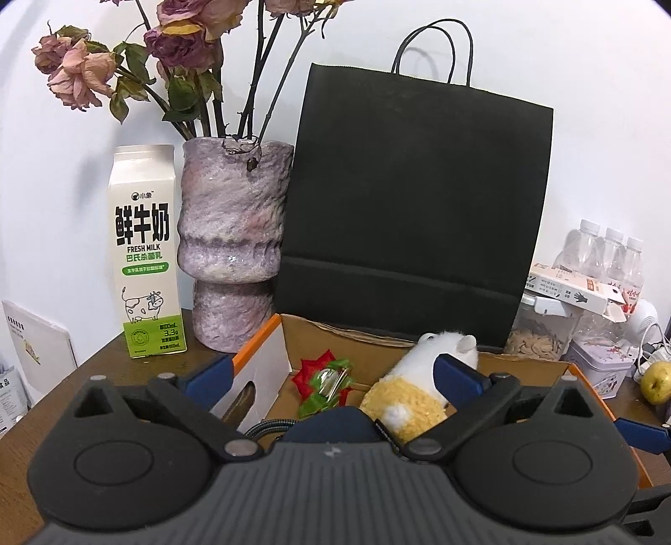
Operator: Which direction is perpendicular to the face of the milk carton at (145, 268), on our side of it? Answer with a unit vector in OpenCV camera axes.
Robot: [0.53, 0.30, -0.79]
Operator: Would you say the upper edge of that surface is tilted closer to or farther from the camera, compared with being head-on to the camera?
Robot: closer to the camera
